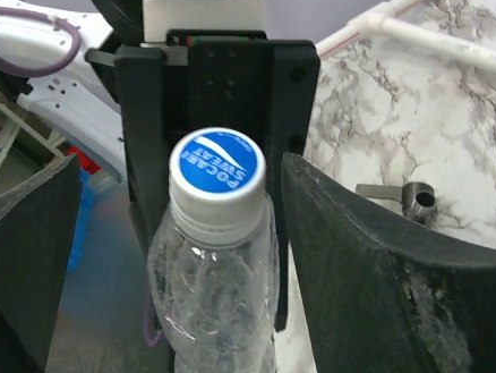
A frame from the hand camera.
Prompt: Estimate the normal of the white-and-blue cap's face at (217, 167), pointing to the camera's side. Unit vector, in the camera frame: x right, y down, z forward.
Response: [0.04, -0.59, -0.81]

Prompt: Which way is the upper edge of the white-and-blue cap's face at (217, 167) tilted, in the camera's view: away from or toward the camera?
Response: Away from the camera

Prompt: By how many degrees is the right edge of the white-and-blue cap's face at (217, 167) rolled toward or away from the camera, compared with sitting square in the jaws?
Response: 1 degree toward the camera

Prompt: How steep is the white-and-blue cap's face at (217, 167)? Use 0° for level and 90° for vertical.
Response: 37 degrees

